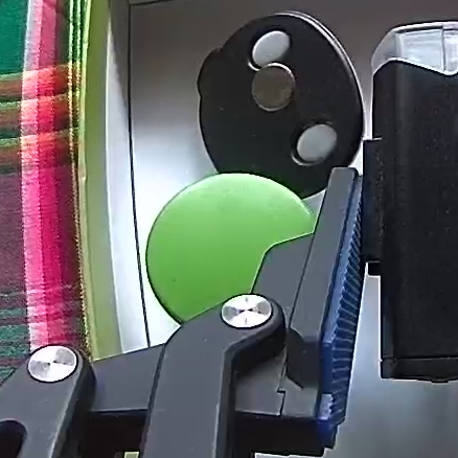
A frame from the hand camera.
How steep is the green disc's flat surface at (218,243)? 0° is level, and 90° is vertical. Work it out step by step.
Normal (right, down, forward): (-0.17, -0.37, -0.91)
Up: (-0.15, -0.37, -0.92)
Result: 1 degree
